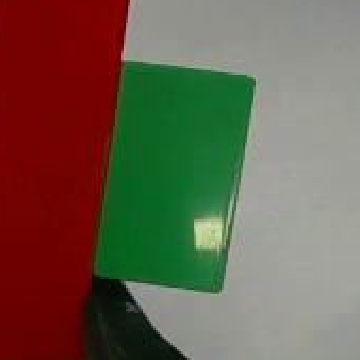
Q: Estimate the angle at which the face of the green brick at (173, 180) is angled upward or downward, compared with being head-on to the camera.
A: 7 degrees down
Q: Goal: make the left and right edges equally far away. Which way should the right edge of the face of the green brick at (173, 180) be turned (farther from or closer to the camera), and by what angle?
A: turn it 5 degrees closer to the camera
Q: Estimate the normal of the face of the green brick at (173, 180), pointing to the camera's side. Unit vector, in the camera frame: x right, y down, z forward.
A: [0.09, 0.12, -0.99]
